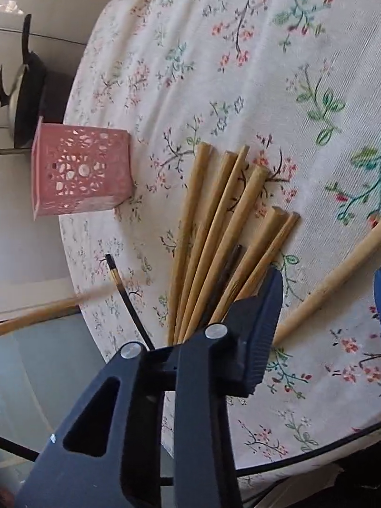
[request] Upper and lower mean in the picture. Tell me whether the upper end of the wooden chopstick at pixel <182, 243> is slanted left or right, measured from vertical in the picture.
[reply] Right.
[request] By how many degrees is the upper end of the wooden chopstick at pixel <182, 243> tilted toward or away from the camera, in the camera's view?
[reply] 31° toward the camera.
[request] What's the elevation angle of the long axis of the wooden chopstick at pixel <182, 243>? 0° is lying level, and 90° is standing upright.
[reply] 1°.
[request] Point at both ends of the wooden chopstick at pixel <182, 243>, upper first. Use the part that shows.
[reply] <206, 143> and <169, 345>
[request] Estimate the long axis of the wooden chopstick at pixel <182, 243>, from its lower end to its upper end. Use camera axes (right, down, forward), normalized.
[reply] (0.18, -0.85, -0.49)
